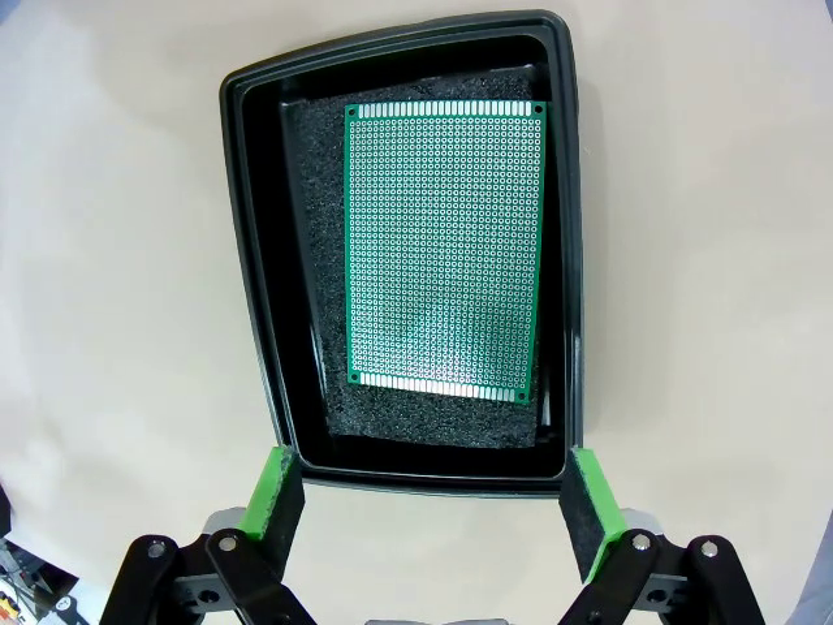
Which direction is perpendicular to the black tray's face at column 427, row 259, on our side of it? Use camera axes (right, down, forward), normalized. (-0.25, 0.25, -0.93)
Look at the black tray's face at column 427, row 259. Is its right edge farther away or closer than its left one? closer
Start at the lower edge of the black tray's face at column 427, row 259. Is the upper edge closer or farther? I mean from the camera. closer
